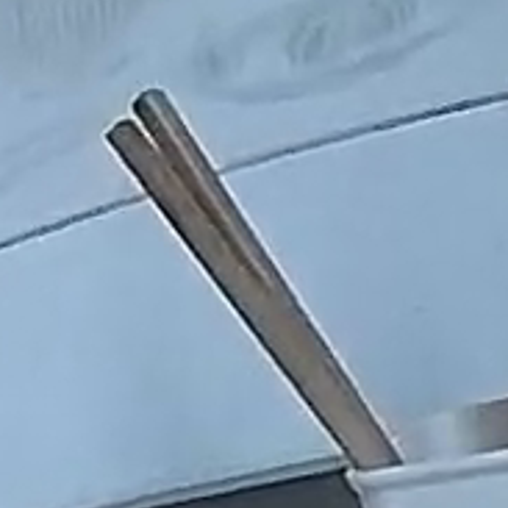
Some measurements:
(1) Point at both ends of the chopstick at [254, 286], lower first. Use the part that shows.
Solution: [385, 468] and [125, 105]
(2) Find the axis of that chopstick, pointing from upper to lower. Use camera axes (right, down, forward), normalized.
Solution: [0.58, 0.81, -0.09]
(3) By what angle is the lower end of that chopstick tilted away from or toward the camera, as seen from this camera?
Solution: 4° toward
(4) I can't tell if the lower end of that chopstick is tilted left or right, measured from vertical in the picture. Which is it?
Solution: Right
